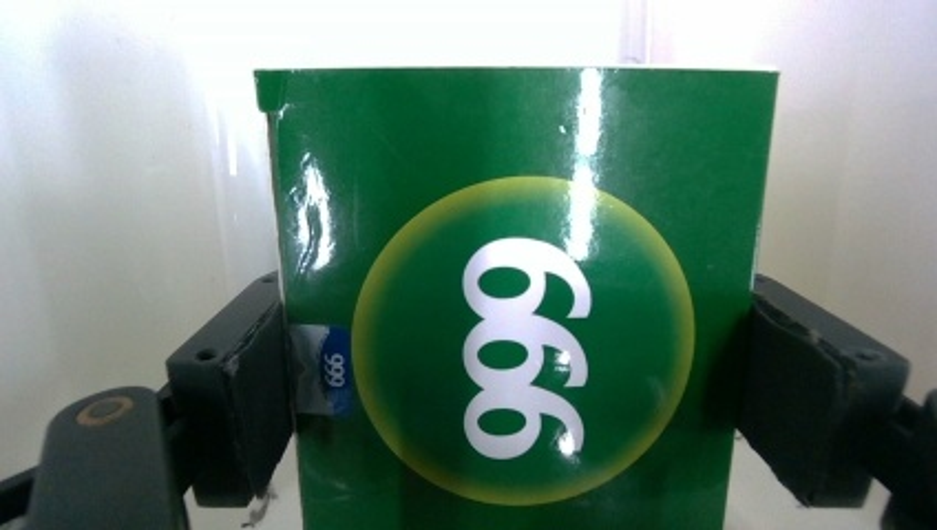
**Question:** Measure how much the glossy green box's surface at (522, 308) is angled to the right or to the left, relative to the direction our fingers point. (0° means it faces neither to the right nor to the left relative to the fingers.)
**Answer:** To the right by 1 degree.

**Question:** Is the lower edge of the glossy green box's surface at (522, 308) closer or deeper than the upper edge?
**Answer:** Deeper.

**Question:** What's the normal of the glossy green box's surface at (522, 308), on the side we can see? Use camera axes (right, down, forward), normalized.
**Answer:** (0.02, 0.19, -0.98)

